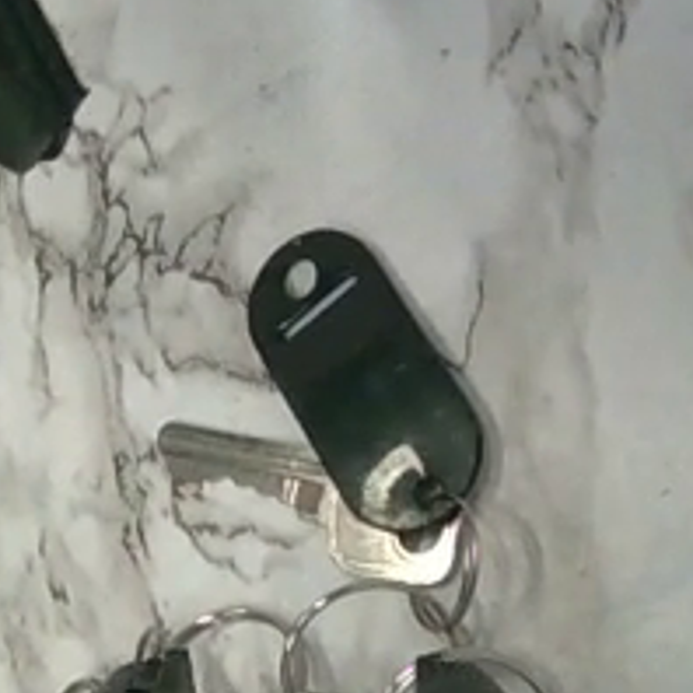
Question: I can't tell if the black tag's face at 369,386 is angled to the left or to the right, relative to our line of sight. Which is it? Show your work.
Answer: Normal (right, down, forward): x=-0.49, y=-0.20, z=-0.85
Result: Left.

